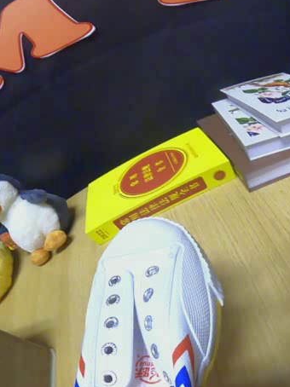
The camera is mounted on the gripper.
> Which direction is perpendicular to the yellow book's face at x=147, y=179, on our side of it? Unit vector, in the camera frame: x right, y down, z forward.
x=-0.50, y=-0.69, z=-0.52
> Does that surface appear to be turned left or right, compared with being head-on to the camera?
Left.
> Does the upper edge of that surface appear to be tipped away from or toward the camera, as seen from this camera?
Away.
